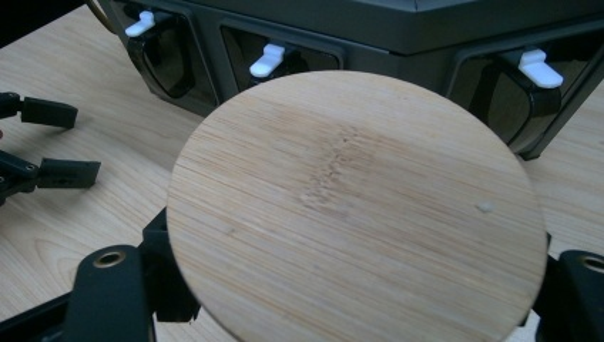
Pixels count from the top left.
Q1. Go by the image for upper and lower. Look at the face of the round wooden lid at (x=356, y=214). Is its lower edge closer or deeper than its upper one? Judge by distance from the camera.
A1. Closer

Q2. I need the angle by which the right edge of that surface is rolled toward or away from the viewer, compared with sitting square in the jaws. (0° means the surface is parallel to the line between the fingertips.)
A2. 1° toward the viewer

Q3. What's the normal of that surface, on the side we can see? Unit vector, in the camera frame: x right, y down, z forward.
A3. (-0.01, -0.59, -0.81)

